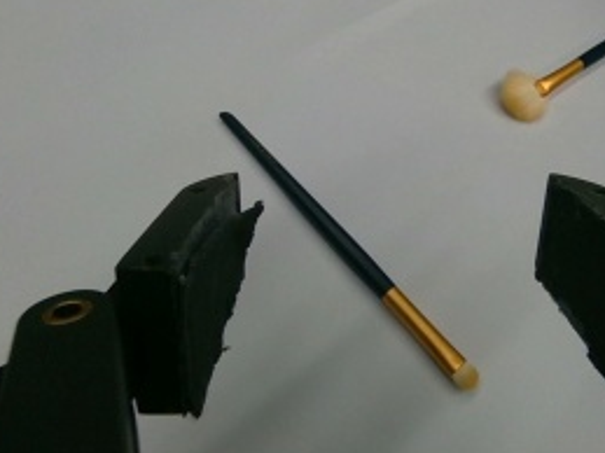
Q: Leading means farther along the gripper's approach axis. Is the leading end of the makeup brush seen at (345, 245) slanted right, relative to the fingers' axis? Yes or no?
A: No.
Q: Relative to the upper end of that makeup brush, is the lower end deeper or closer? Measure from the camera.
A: Closer.
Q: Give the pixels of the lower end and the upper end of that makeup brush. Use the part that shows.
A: (474, 387) and (223, 112)
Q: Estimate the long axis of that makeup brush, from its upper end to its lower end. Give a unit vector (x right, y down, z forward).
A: (0.61, 0.69, -0.39)
